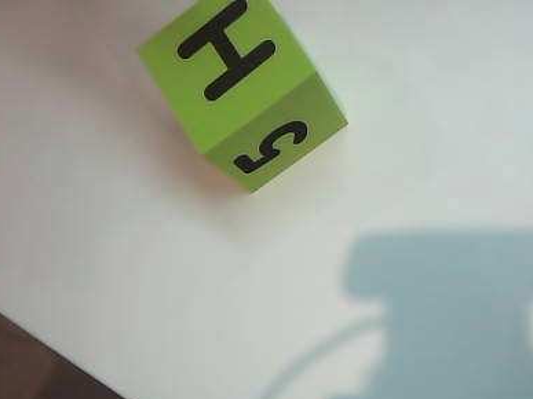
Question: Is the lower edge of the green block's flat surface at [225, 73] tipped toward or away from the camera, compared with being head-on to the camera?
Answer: Toward.

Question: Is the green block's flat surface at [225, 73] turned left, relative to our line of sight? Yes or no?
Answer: Yes.

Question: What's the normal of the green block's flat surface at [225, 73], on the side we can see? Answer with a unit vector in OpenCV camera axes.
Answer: x=-0.34, y=-0.24, z=-0.91

